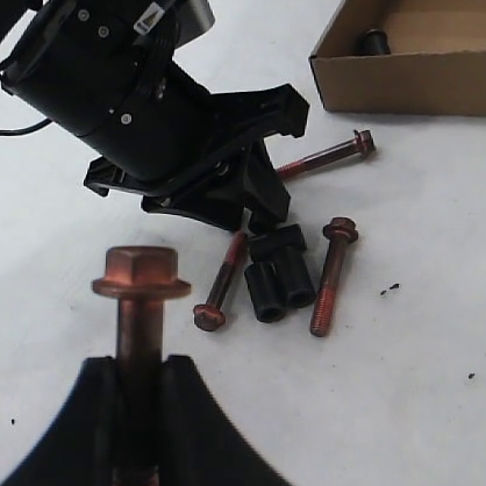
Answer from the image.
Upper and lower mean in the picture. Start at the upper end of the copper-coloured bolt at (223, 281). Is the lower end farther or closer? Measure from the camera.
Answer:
closer
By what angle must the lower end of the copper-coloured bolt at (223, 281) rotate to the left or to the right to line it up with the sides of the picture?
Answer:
turn it to the right by 23°
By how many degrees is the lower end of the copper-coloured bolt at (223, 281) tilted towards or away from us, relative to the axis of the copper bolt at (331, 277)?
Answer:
towards us by 7°
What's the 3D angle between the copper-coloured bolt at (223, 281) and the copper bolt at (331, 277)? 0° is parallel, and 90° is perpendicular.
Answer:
8°
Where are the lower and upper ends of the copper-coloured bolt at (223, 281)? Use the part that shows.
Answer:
(203, 330) and (244, 232)
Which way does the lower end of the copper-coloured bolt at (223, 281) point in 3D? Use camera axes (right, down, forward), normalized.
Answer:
x=-0.31, y=0.74, z=-0.59
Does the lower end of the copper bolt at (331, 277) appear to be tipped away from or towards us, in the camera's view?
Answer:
towards us
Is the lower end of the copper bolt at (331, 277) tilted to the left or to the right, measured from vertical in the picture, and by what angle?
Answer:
to the left by 13°
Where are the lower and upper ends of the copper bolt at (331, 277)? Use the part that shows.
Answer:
(318, 336) and (344, 217)
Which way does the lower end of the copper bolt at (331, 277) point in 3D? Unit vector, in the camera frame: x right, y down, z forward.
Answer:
x=-0.25, y=0.83, z=-0.49
